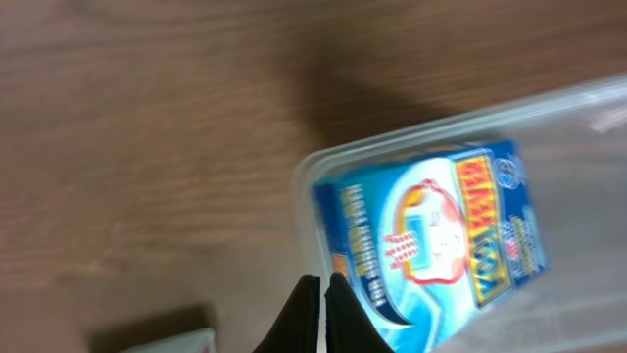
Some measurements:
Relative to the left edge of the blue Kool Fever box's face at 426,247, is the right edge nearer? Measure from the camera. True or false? false
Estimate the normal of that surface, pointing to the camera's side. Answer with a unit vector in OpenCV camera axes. (0.39, -0.16, -0.91)
